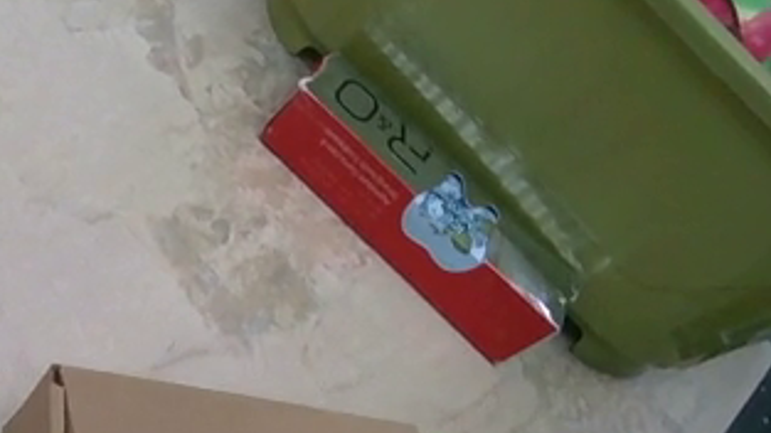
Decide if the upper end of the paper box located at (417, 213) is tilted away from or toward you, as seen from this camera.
toward
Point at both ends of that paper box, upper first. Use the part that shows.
(299, 87) and (538, 345)
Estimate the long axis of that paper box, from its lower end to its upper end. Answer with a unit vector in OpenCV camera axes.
(-0.67, -0.74, -0.12)
